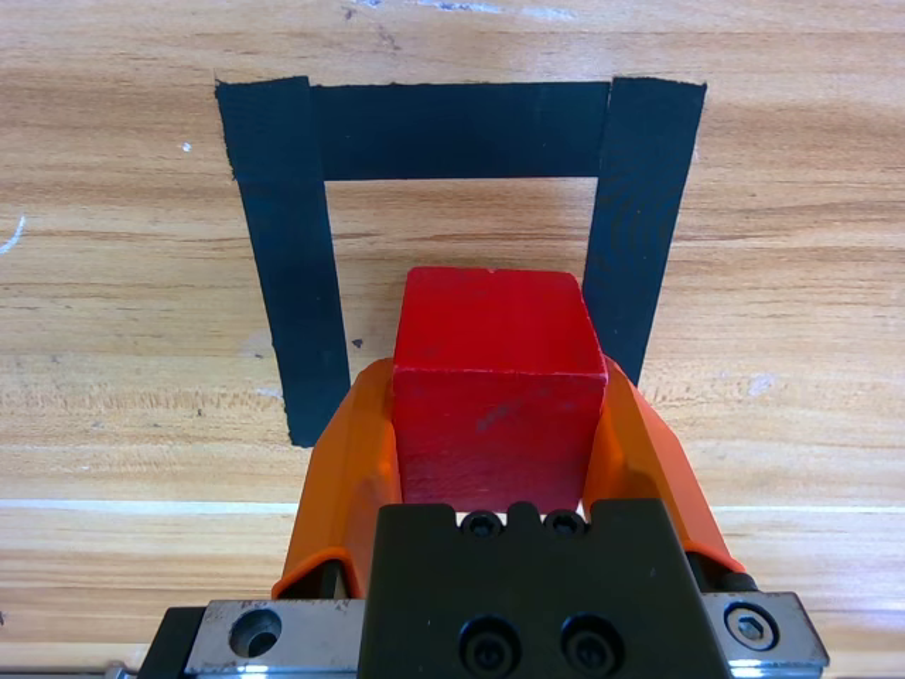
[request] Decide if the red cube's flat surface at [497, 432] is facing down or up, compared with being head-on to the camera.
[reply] Down.
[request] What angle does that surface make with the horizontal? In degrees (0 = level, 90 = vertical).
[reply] 3 deg.
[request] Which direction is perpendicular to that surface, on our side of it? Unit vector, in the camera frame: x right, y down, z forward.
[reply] [0.00, 0.59, -0.81]
